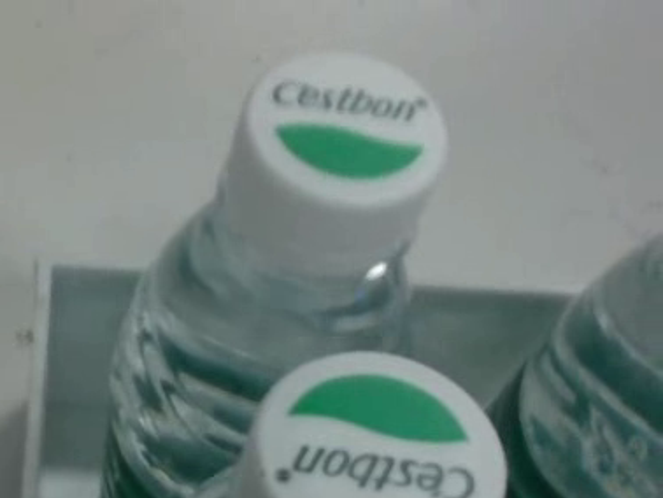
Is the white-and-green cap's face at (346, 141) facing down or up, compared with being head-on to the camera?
up
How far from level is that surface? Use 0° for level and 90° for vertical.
3 degrees
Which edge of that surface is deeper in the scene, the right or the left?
right
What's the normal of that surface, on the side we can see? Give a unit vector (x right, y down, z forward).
(0.20, -0.55, -0.81)
